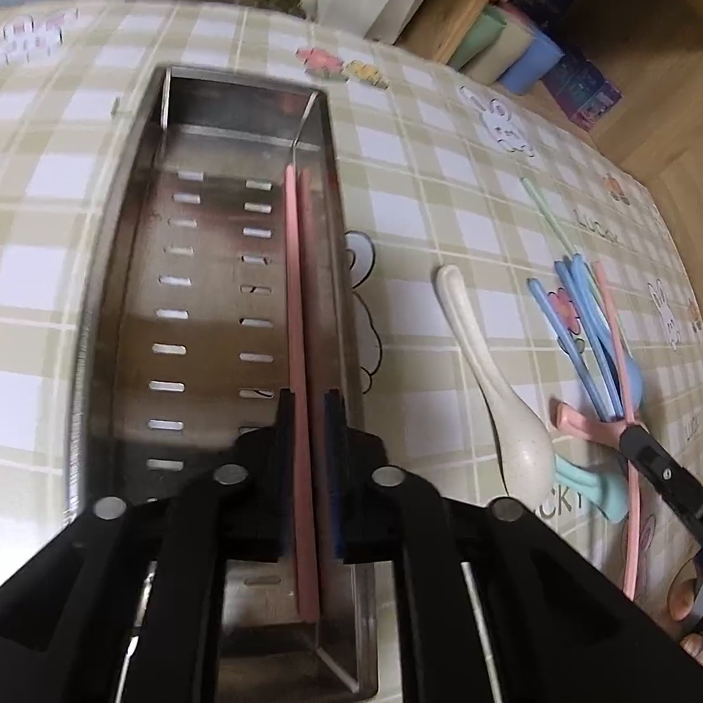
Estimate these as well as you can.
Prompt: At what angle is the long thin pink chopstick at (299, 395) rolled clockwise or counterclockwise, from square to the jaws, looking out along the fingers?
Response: CCW by 4°

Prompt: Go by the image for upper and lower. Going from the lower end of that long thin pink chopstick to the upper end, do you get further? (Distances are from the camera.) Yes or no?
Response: Yes

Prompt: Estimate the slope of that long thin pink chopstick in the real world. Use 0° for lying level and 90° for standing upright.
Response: 1°

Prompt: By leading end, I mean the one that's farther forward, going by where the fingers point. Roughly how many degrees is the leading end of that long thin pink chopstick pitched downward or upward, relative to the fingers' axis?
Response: Up by 51°

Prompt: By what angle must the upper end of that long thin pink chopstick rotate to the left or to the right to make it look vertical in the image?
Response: Turn it right by 3°

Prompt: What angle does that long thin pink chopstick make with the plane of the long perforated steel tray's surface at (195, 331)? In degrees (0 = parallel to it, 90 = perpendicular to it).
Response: 1°

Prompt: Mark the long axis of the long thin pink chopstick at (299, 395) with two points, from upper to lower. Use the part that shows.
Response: (289, 164) and (311, 622)

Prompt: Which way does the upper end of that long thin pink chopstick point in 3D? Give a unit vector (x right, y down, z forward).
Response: (-0.09, -0.96, 0.28)

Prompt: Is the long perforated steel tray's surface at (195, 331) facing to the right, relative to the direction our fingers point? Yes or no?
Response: Yes

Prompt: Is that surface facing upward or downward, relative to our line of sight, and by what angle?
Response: Up by 20°

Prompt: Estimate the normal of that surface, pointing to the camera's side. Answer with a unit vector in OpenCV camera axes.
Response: (0.40, -0.30, -0.87)

